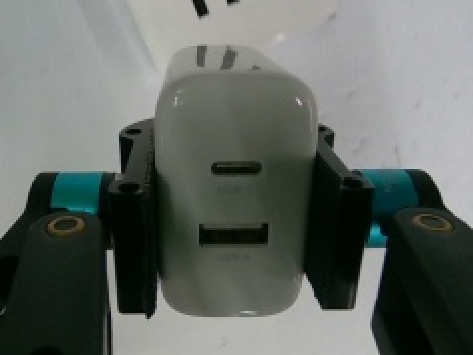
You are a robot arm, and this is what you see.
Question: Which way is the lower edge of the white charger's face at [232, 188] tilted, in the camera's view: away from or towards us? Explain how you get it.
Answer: Normal (right, down, forward): (0.12, 0.32, -0.94)
Result: away

